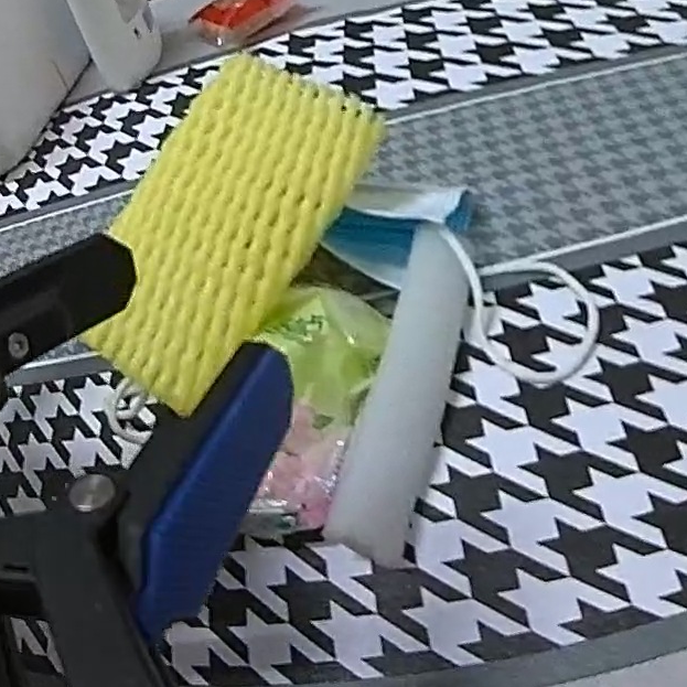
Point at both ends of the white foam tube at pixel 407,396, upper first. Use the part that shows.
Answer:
453,231 and 364,560
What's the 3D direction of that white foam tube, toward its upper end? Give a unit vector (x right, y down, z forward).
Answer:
x=0.31, y=-0.83, z=0.46
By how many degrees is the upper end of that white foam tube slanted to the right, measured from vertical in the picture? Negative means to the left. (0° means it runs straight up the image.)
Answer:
15
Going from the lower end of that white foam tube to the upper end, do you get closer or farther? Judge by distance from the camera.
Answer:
Farther.
